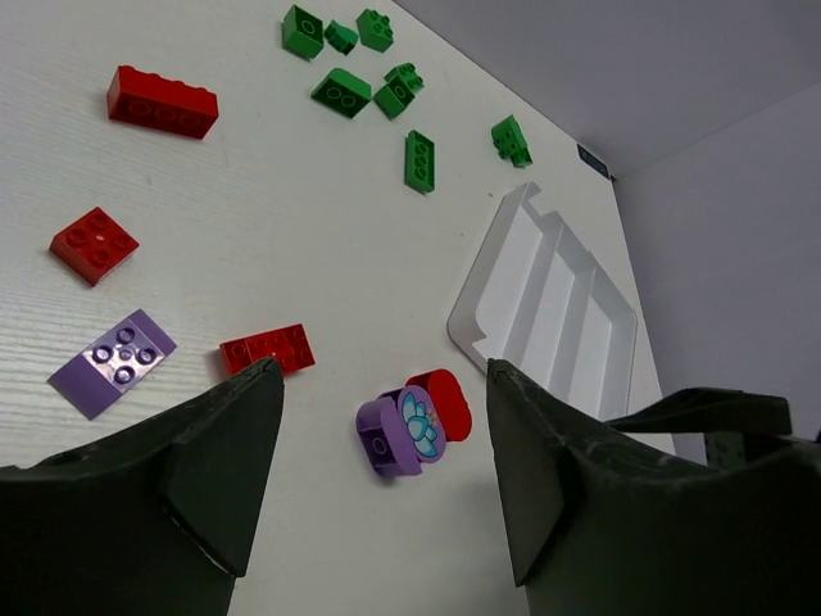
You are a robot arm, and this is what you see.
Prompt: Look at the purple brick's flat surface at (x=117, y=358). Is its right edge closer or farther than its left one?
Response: Farther

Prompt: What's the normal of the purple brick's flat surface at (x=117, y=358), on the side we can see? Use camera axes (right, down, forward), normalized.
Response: (0.68, -0.19, -0.71)

